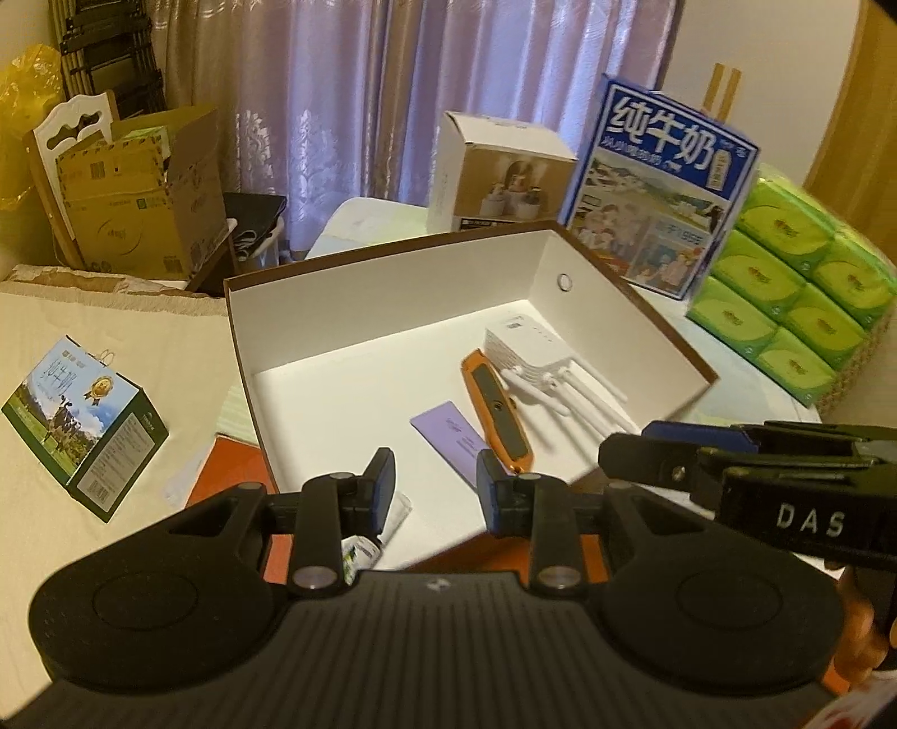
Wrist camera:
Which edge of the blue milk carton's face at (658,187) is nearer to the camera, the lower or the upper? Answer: Upper
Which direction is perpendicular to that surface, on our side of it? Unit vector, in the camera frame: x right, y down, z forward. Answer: (-0.23, 0.71, -0.67)
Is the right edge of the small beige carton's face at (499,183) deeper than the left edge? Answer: Yes
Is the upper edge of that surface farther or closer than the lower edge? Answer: Closer
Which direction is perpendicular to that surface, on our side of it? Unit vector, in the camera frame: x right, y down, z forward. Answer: (0.15, 0.76, -0.64)
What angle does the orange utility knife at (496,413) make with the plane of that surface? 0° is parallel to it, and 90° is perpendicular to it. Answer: 83 degrees
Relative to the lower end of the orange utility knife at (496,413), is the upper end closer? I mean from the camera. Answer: No
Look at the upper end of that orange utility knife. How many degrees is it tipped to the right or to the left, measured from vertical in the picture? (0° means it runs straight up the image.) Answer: 23 degrees left
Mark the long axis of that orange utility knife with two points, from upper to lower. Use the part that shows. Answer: (470,352) and (521,474)
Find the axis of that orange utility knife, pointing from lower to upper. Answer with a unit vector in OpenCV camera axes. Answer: (-0.28, -0.74, 0.62)
